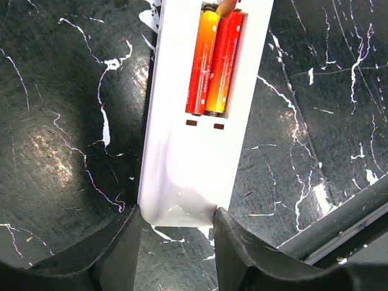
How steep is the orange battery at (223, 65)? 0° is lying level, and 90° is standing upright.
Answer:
2°
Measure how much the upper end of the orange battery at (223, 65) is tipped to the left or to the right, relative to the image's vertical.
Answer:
10° right
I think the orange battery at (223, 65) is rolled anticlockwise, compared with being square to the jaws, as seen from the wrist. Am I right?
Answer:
No
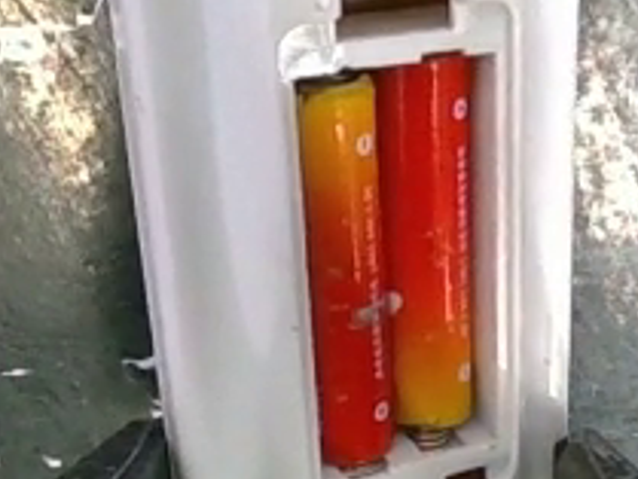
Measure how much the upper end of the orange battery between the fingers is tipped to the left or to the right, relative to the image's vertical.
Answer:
3° left
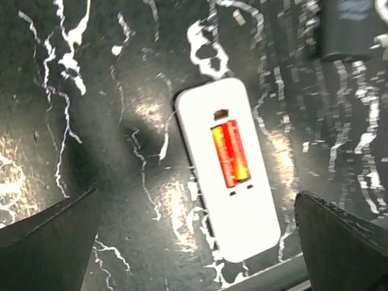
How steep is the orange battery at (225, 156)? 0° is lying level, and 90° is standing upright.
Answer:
1°
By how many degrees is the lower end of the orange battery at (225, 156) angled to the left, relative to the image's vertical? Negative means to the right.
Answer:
-14
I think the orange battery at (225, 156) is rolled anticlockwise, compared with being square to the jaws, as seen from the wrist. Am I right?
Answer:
Yes
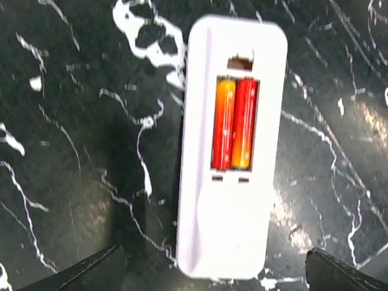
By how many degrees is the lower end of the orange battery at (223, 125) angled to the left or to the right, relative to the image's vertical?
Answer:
4° left
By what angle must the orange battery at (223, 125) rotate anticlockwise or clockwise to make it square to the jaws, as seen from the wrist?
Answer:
Turn it 4° anticlockwise
